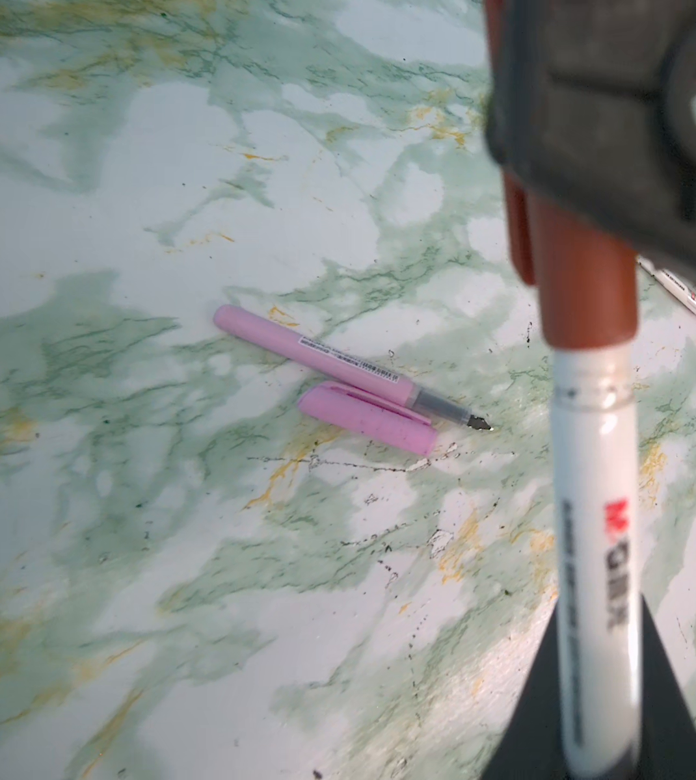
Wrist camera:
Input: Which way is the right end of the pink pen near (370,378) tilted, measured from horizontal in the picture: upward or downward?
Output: Down
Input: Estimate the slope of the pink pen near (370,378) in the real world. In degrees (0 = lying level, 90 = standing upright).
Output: 0°
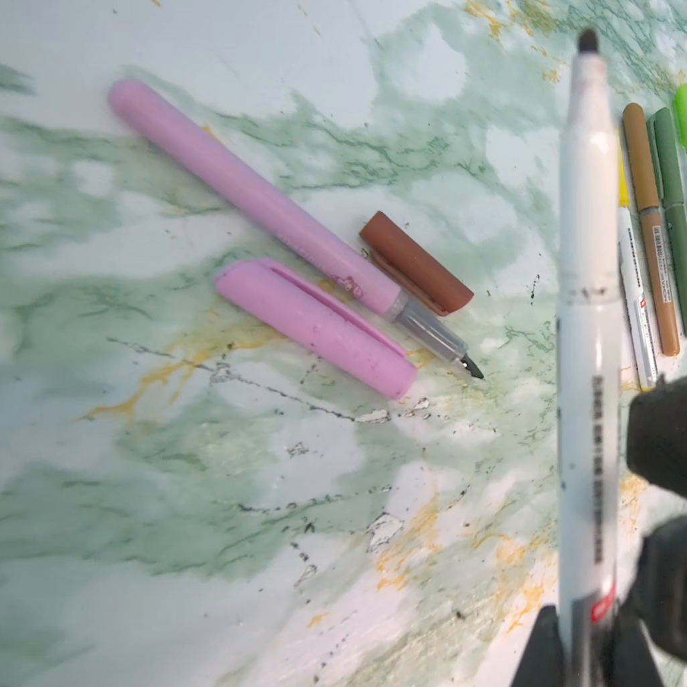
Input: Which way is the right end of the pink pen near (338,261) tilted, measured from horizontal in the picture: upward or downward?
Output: Down
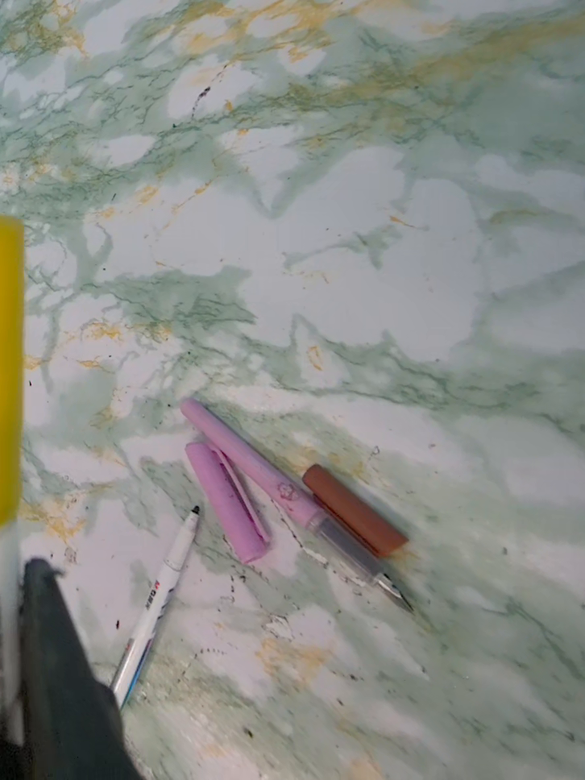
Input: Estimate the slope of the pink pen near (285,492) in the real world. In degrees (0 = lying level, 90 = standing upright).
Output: 1°
